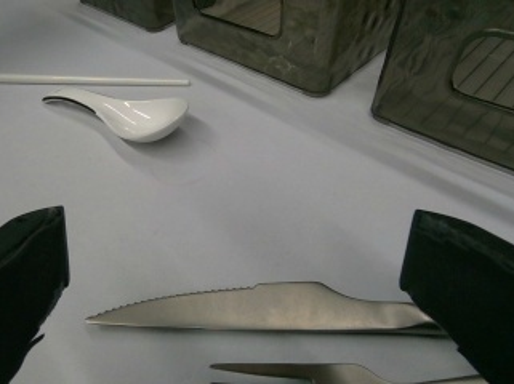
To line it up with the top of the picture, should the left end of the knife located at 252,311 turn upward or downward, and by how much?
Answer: 0 degrees
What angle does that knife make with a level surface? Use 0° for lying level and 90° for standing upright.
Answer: 1 degree
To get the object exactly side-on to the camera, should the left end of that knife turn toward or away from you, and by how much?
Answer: 0 degrees
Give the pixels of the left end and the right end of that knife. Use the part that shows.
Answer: 88,310 and 440,311
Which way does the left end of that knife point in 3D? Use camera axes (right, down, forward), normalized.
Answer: (-1.00, 0.05, -0.02)
